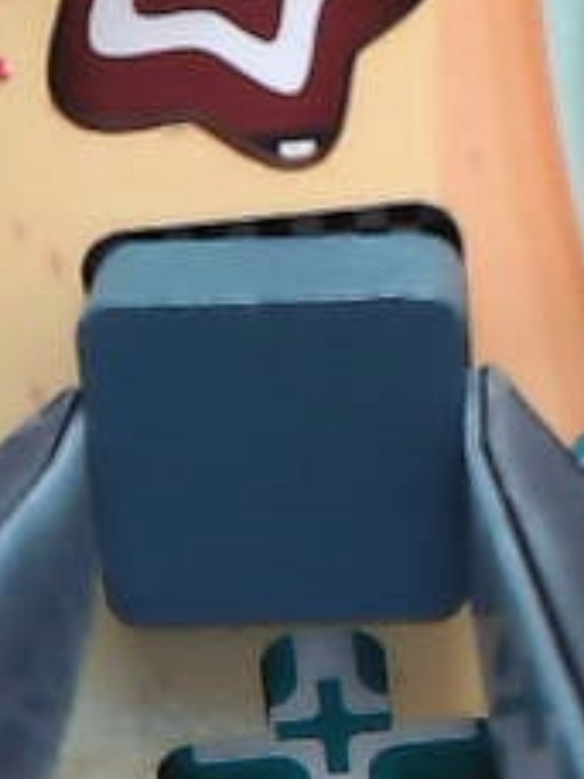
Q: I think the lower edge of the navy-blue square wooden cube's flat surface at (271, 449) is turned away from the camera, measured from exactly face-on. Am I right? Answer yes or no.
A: yes
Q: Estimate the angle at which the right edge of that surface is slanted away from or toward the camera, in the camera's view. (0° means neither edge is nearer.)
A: toward by 6 degrees
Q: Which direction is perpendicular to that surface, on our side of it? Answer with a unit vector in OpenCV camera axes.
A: [-0.09, 0.44, -0.89]
